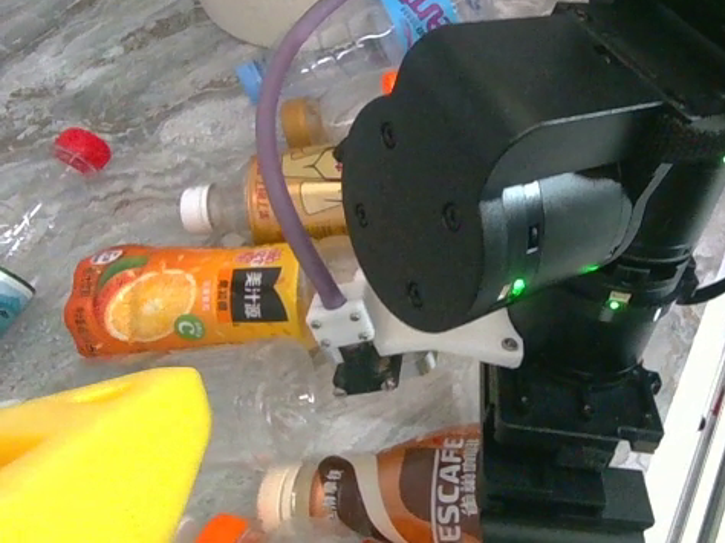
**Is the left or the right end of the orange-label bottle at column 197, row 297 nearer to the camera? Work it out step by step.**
Ends: right column 310, row 286; left column 65, row 309
Axis, left to right (right, down, forward): [0.98, -0.08, -0.20]
Result: the right end

